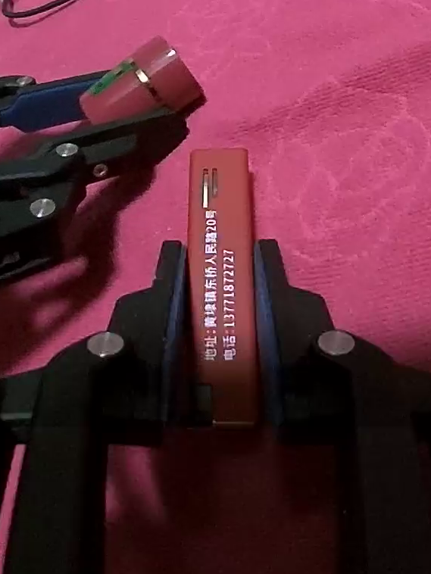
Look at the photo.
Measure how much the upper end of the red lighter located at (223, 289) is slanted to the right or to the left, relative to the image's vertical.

5 deg left.

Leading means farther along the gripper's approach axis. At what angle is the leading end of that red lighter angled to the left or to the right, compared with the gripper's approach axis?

5 deg left.

